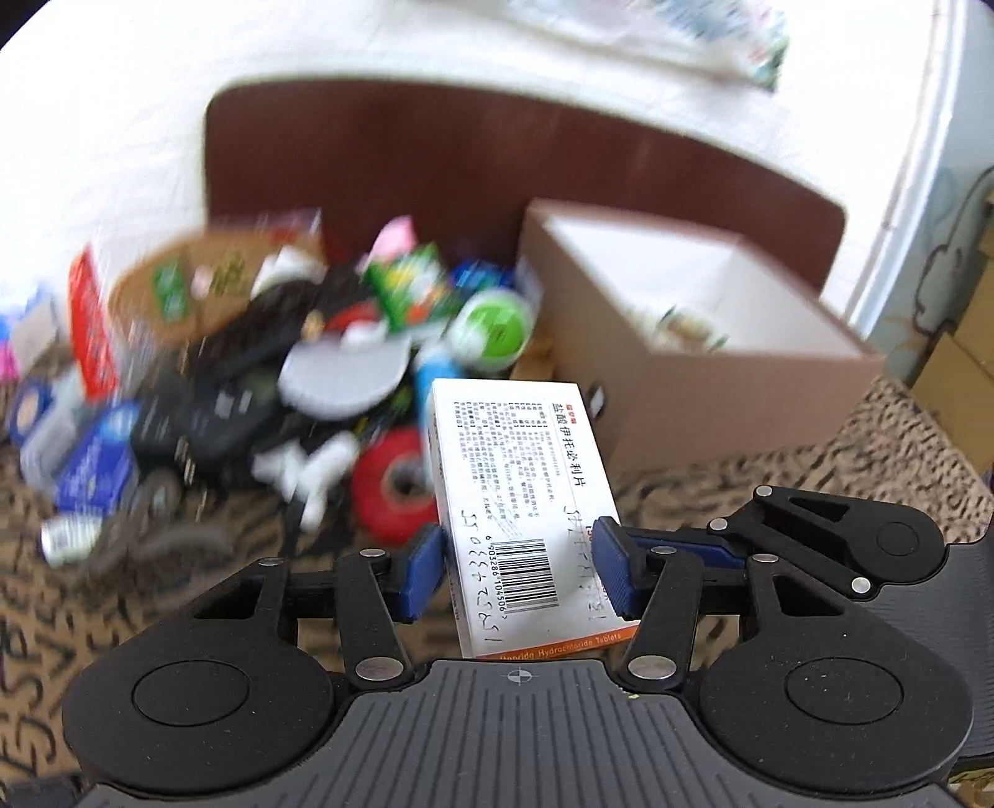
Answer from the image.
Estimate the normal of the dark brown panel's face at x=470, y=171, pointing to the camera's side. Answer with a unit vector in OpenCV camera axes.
[0.23, 0.59, -0.77]

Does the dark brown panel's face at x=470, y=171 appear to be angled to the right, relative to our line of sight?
yes

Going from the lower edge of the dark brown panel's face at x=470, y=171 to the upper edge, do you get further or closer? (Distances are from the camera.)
closer

